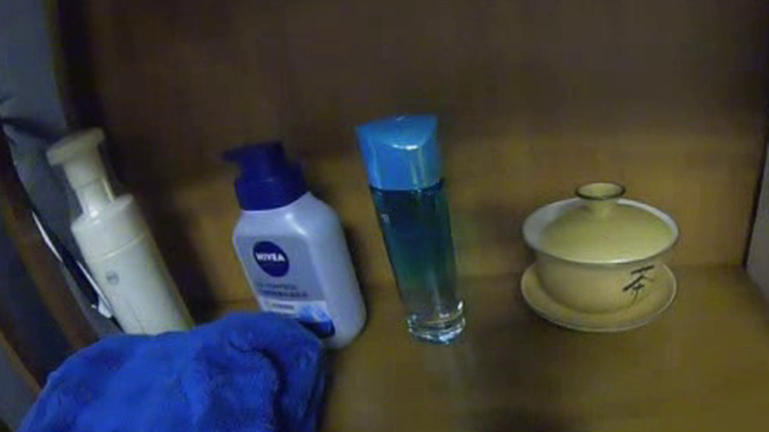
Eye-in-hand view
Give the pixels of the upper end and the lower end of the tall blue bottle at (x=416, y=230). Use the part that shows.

(x=395, y=116) and (x=441, y=345)

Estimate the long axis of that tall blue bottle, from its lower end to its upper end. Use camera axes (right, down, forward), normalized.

(-0.19, -0.87, -0.44)

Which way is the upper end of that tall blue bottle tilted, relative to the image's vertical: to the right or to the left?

left

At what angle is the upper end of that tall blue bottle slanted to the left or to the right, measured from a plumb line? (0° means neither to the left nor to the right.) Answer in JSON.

{"direction": "none", "degrees": 0}

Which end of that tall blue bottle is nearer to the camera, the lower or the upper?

the upper end

